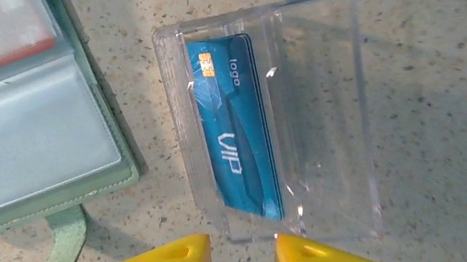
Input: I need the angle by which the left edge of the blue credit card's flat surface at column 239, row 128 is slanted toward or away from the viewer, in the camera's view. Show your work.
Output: Normal (right, down, forward): [-0.66, 0.34, -0.67]
Result: away from the viewer by 44°
